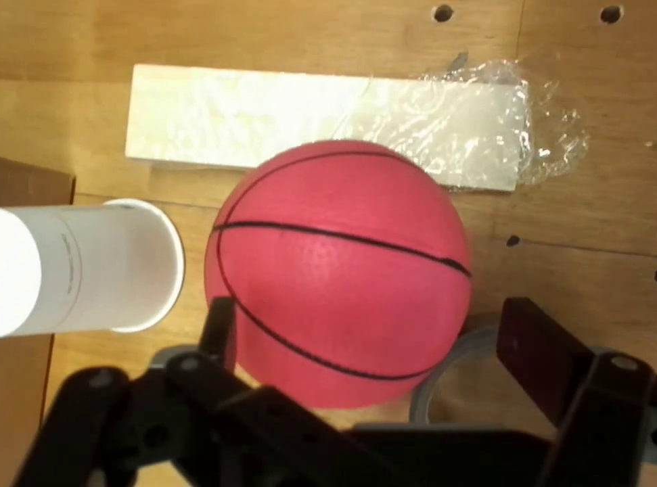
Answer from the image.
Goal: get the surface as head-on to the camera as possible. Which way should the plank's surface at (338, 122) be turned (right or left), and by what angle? turn it 5 deg right
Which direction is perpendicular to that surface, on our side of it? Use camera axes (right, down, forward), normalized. [-0.11, 0.01, -0.99]
